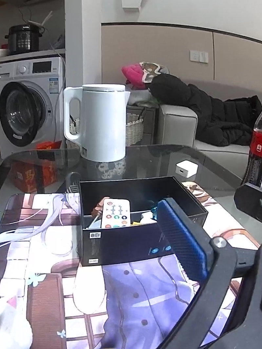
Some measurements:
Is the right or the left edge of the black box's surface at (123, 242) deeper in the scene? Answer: Right.
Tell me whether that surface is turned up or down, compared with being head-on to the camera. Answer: Down.
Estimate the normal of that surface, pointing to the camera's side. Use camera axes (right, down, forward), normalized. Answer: [0.30, 0.42, -0.86]
